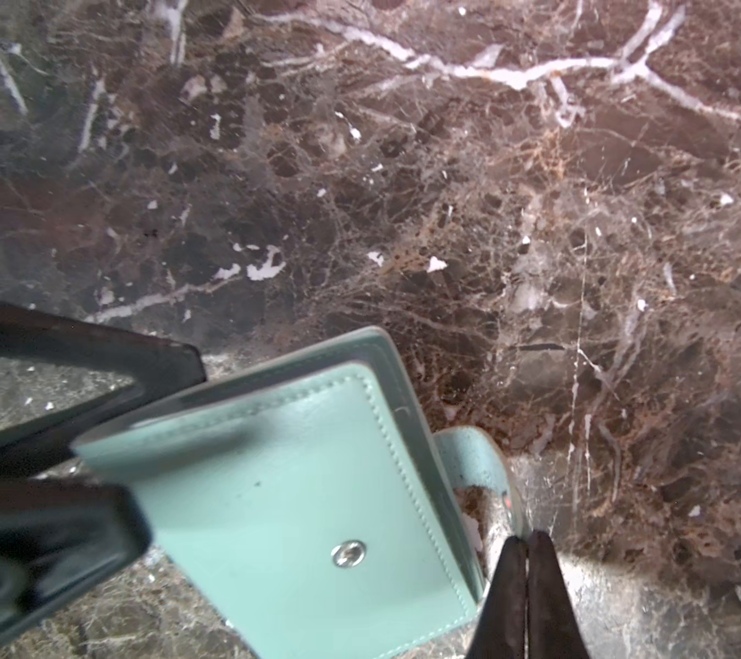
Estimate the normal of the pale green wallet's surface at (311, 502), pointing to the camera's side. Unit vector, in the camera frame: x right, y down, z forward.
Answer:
(-0.18, 0.32, -0.93)
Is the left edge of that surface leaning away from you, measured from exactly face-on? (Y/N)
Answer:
Y
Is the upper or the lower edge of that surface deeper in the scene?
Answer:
Lower
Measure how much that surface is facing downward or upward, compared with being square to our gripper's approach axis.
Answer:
6 degrees up
